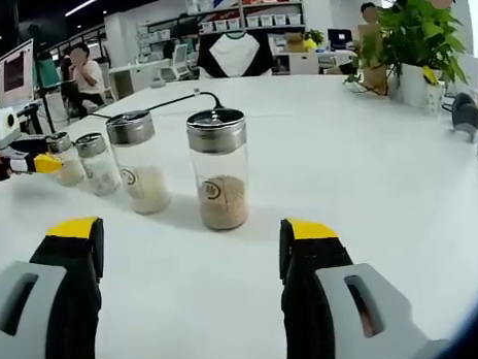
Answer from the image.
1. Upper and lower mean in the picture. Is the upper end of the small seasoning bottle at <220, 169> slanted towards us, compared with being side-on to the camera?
Yes
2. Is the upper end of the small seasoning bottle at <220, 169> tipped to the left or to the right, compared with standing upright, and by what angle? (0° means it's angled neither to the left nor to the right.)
0°
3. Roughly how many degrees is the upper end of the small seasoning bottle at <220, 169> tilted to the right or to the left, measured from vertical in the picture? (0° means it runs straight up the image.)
Left by 5°
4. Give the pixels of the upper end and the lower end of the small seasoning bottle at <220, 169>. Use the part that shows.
<214, 109> and <224, 229>
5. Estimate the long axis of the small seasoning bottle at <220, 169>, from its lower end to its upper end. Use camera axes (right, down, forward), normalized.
x=-0.04, y=-0.83, z=-0.56
